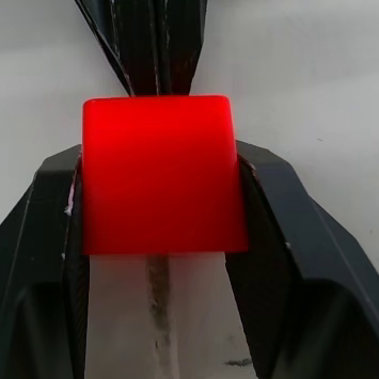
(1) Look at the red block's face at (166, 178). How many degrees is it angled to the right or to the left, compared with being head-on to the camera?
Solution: 3 degrees right.
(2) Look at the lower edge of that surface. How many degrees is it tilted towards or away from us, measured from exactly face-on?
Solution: 11 degrees towards.
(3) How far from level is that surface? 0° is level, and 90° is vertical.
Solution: 3 degrees.
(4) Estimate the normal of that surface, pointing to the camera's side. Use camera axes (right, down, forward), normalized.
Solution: x=0.10, y=-0.16, z=-0.98
